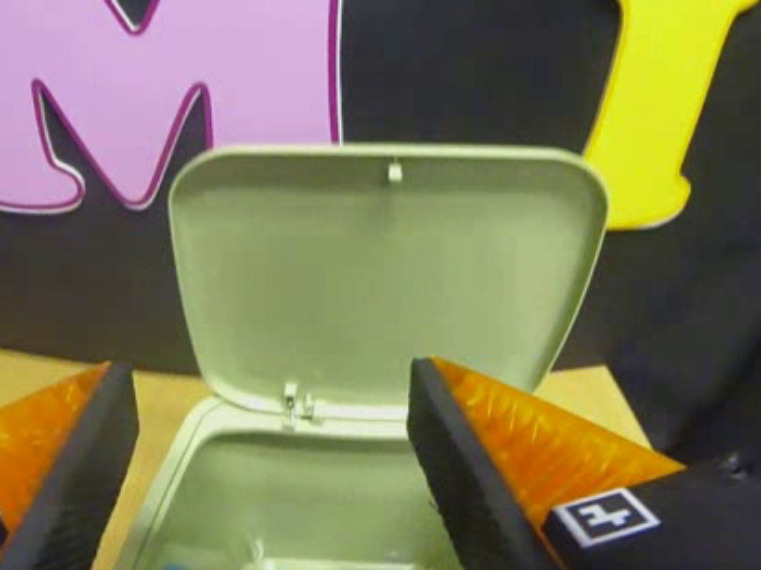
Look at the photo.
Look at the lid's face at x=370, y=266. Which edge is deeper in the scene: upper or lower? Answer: Lower.
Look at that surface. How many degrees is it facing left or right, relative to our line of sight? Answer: 2 degrees left.
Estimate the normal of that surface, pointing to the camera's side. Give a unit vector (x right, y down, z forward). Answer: x=-0.01, y=0.66, z=-0.75
